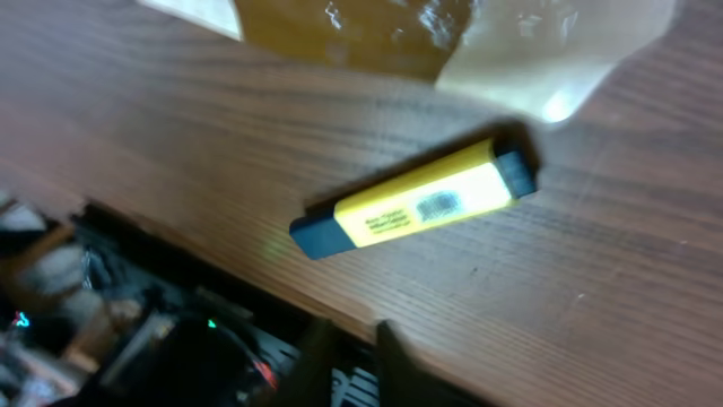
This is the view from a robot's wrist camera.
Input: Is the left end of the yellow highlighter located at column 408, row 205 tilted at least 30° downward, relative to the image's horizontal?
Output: nope
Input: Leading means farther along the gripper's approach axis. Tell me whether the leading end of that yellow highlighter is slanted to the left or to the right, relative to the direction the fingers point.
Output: left
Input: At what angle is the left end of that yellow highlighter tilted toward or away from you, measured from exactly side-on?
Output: away by 32°
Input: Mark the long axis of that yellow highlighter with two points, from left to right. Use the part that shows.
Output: column 294, row 246 and column 530, row 161
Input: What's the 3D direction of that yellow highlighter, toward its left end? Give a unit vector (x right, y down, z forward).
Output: x=-0.76, y=0.30, z=0.58
